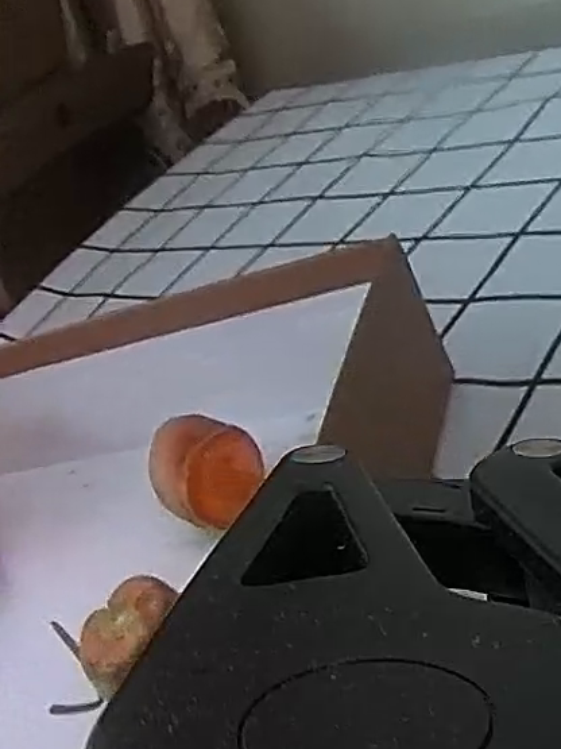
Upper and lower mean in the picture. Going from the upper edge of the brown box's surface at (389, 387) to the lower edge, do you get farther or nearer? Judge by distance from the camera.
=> Nearer
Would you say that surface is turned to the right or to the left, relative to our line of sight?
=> To the right
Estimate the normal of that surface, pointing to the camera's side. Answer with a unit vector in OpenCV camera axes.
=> [0.86, -0.16, -0.49]
